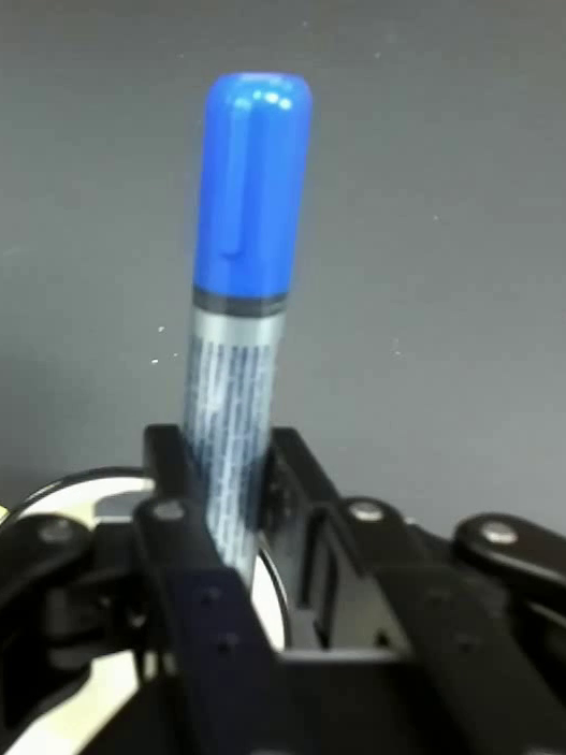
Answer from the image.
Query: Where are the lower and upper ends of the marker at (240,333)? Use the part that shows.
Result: (219,579) and (262,73)
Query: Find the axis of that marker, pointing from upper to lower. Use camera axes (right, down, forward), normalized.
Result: (-0.10, 0.92, 0.38)
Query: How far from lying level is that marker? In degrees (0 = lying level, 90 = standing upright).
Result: 27°
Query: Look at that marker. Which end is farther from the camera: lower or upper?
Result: the lower end
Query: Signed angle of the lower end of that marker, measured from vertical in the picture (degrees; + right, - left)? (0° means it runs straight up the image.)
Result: -5
